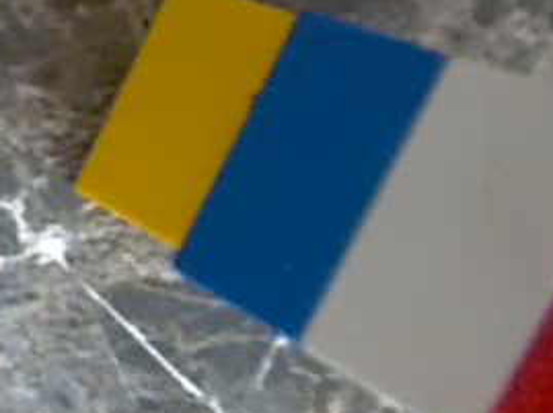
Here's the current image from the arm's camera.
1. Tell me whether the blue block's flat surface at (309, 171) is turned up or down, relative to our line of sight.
Up
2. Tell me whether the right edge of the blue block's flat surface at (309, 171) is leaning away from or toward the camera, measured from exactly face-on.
Toward
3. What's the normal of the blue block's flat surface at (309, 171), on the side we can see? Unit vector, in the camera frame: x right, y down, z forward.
x=-0.63, y=-0.30, z=-0.71
